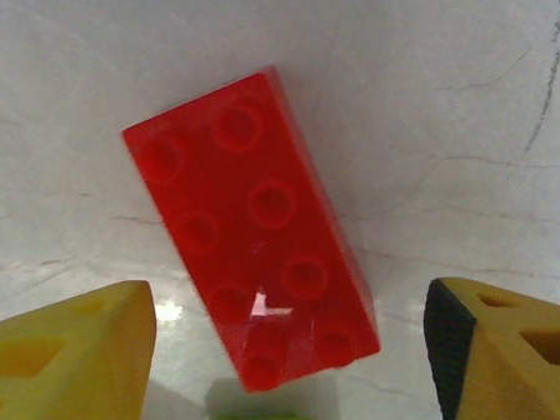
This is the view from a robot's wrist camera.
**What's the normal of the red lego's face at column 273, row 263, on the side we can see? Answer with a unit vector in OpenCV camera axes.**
[-0.04, 0.41, -0.91]

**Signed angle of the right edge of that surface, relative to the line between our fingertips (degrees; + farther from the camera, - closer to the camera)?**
-1

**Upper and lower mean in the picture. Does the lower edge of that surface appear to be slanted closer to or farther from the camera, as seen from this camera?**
Farther.

